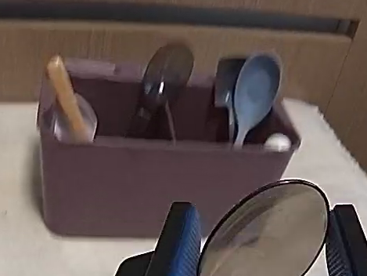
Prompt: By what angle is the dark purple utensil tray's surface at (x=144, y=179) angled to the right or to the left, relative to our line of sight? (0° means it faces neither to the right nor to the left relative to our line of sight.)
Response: 8 degrees to the right

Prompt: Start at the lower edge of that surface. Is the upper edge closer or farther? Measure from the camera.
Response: Closer

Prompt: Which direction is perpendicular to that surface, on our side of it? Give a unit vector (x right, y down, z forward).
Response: (0.15, 0.66, -0.73)

